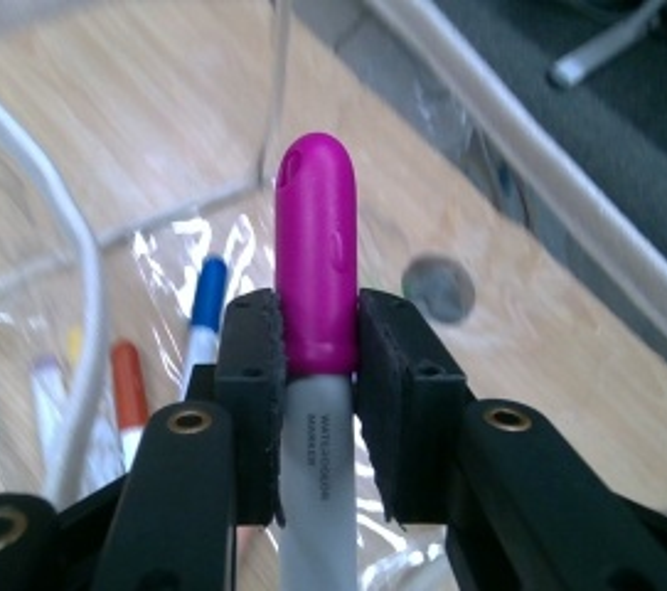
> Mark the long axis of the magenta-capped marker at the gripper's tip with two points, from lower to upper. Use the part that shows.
<323, 373> and <315, 133>
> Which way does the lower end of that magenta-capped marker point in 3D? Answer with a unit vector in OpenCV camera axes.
[0.04, 0.97, -0.23]
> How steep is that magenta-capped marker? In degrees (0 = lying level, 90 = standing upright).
10 deg
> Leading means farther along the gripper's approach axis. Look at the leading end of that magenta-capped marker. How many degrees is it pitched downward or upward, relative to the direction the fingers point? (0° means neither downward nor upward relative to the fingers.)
59 deg up
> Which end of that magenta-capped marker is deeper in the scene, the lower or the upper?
upper
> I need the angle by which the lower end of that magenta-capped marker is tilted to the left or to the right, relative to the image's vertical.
2 deg right
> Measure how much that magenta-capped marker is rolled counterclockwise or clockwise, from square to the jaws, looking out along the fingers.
1 deg CCW
